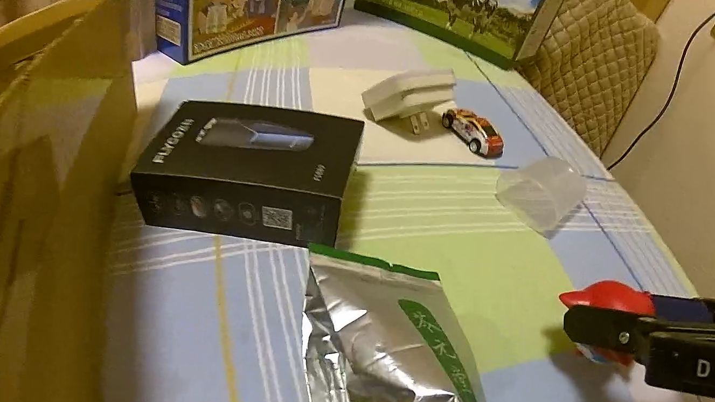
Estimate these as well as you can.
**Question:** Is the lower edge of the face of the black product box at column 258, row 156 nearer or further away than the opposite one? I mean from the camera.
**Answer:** Nearer

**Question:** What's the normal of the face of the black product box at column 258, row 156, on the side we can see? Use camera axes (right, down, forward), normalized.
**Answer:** (0.16, -0.70, -0.69)

